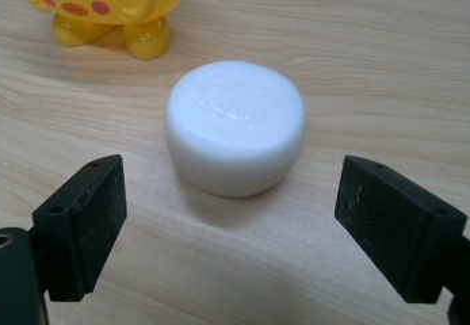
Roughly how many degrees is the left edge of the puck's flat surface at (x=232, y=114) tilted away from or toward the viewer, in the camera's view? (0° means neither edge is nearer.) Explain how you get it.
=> Normal (right, down, forward): [0.05, -0.52, -0.85]
Result: 2 deg toward the viewer
